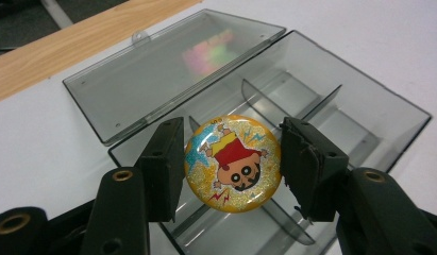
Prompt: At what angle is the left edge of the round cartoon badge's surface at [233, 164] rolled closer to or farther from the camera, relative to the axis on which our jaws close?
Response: 2° farther

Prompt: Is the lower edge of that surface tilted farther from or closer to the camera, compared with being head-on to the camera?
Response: closer

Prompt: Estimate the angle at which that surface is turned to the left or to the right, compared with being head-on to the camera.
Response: 3° right

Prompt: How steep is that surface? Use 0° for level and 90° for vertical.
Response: 7°

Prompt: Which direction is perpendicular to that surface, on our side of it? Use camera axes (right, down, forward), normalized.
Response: [0.00, -0.41, -0.91]

